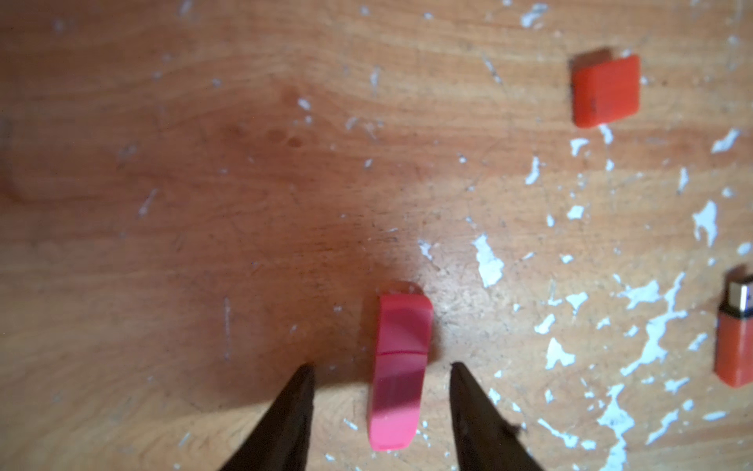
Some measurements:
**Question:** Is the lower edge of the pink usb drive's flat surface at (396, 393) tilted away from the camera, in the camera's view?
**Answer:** Yes

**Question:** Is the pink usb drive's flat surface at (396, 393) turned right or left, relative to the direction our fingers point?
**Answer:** Right

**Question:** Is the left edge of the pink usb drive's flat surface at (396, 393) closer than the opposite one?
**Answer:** Yes

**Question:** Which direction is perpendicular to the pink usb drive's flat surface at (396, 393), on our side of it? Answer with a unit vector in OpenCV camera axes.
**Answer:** (0.14, 0.30, -0.94)

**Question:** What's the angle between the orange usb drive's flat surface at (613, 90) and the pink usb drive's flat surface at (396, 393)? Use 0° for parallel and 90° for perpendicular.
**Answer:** 9 degrees

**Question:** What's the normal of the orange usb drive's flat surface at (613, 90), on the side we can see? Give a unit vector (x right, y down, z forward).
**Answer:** (-0.01, 0.28, -0.96)

